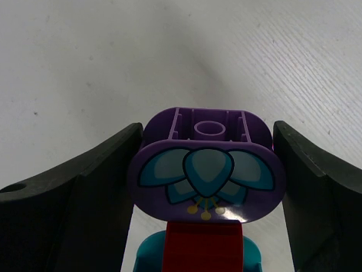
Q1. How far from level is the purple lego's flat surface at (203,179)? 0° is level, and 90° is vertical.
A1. 13 degrees

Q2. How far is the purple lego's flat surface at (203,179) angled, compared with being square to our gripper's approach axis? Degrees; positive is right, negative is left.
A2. 3

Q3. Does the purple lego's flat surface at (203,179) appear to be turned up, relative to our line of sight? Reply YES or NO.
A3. NO

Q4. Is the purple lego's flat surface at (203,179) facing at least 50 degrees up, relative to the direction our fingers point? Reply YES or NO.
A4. NO

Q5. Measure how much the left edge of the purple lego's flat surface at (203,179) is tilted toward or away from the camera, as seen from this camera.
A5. 0 degrees

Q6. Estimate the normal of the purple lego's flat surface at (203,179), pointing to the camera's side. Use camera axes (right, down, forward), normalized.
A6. (-0.08, 0.46, -0.88)

